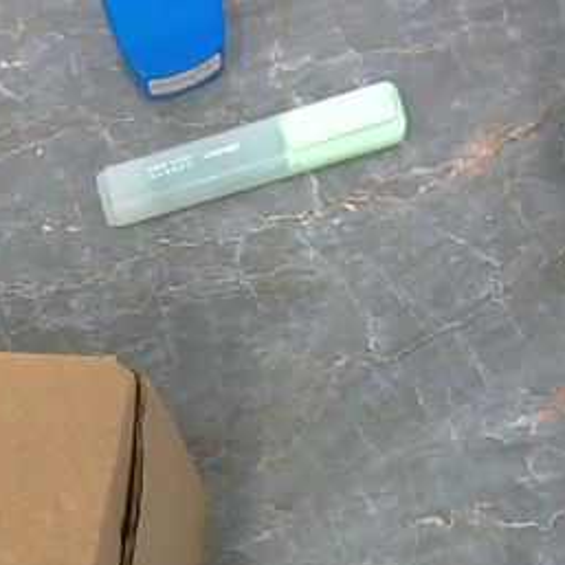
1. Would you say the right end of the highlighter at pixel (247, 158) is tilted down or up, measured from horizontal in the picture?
up
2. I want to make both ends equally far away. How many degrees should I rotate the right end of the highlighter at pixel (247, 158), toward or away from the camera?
turn it toward the camera by 4°
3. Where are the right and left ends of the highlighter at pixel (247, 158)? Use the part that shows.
(404, 110) and (102, 202)
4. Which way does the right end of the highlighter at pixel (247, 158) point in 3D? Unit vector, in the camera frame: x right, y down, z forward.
x=0.97, y=-0.25, z=0.07
